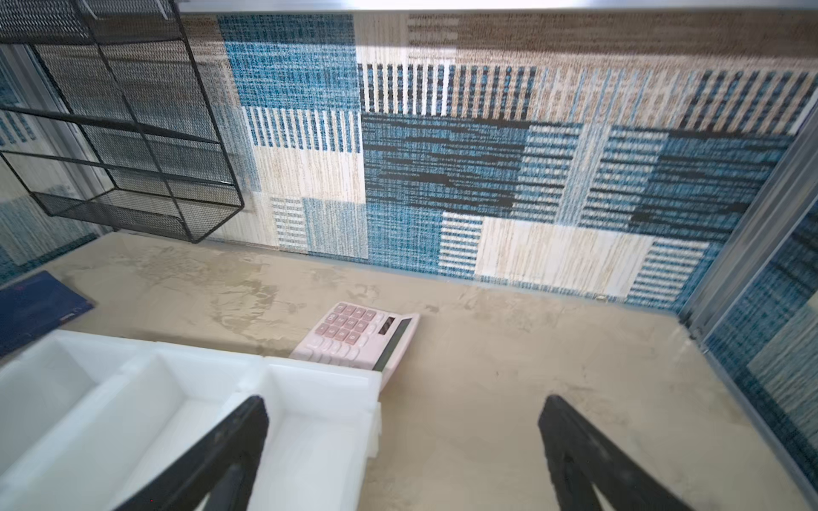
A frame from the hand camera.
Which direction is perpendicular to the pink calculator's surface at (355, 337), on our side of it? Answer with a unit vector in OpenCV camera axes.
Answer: (-0.11, -0.85, -0.52)
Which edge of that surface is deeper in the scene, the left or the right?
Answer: the left edge
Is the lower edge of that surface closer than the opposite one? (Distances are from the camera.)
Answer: yes
